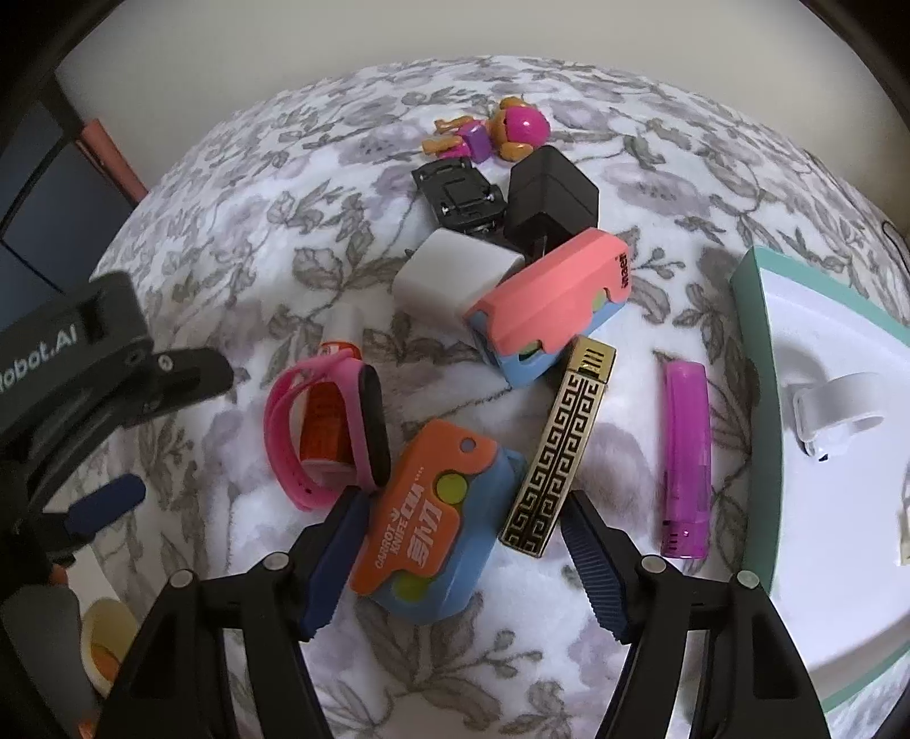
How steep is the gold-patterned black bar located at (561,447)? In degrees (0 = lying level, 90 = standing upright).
2°
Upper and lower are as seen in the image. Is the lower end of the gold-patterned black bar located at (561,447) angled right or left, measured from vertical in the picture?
left
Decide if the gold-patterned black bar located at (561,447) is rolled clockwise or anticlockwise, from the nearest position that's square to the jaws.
clockwise
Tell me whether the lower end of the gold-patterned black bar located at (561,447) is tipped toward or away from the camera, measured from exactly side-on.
toward the camera
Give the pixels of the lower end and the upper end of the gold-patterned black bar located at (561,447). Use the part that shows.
(518,550) and (596,340)
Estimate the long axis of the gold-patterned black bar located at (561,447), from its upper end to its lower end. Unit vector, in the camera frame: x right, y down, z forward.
[-0.42, 0.84, -0.34]
